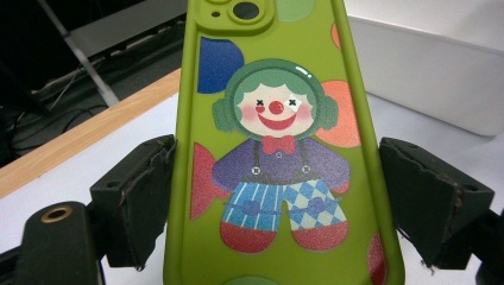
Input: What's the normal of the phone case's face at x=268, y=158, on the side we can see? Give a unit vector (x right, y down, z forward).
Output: (0.04, -0.37, -0.93)
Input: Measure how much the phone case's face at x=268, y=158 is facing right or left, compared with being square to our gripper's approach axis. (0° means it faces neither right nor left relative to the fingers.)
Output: 3 degrees right
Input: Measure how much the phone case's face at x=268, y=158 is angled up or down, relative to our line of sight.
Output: 18 degrees up
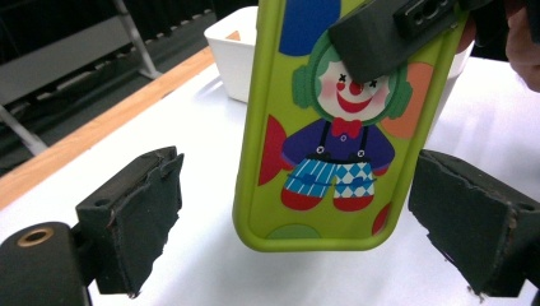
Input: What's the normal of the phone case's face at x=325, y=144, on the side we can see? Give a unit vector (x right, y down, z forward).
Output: (0.17, 0.35, -0.92)
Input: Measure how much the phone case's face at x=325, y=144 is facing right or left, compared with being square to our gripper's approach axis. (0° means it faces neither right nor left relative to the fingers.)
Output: 10 degrees right
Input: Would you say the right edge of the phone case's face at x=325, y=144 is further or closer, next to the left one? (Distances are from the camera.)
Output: further
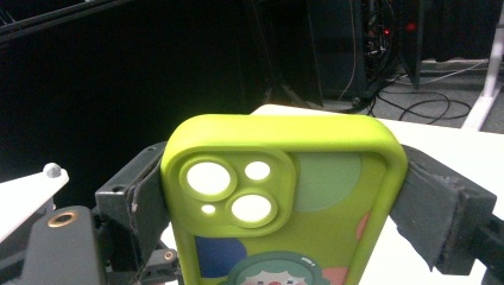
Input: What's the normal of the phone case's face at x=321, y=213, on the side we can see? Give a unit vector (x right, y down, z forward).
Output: (0.05, 0.45, -0.89)
